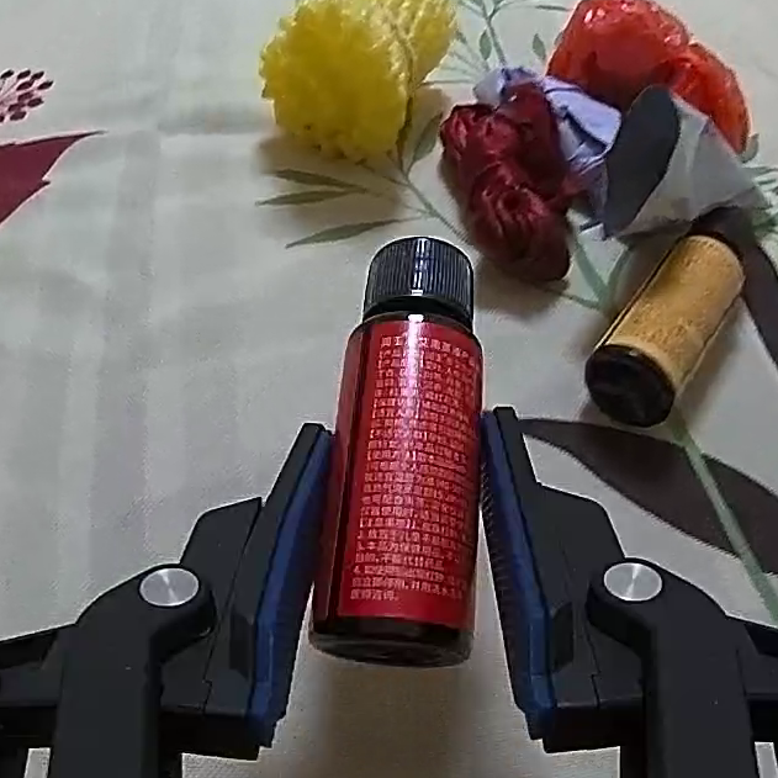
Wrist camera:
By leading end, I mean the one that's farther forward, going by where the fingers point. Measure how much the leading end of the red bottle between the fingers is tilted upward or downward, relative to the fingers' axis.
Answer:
32° upward
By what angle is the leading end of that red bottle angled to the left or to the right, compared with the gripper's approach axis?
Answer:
4° to the right
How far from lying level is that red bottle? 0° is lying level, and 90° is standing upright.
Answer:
1°
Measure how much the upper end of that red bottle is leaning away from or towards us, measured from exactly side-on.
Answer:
30° away from us
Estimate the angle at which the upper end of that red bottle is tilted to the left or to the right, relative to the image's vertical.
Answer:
4° to the right
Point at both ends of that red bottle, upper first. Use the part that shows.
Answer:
x=418, y=238 and x=390, y=664
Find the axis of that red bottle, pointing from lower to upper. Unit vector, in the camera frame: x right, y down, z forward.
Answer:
x=0.07, y=-0.84, z=0.53
